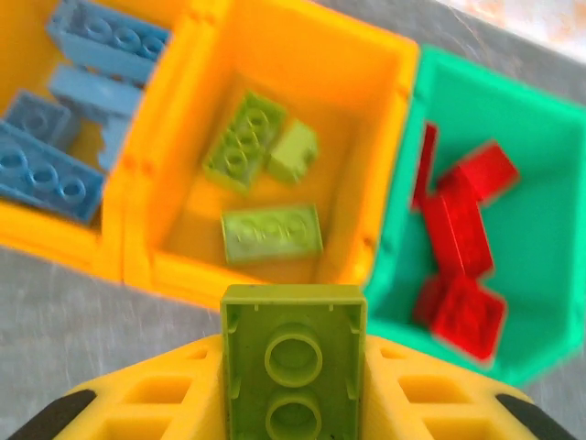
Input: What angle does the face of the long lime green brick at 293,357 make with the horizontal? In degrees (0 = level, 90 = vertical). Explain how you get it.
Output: Normal (right, down, forward): x=0.00, y=0.06, z=-1.00
Up: x=0.15, y=-0.22, z=-0.96
Result: 18°
